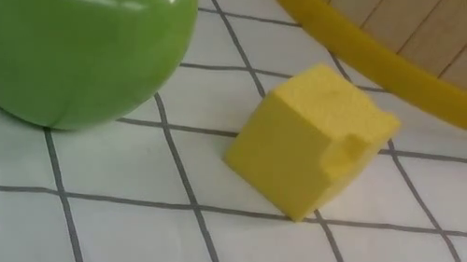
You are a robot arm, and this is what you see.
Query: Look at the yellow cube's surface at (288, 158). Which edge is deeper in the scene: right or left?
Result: Left
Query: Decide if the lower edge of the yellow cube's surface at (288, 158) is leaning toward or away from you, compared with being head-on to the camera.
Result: Away
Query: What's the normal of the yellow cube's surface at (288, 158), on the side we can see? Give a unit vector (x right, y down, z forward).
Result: x=-0.50, y=0.32, z=-0.81
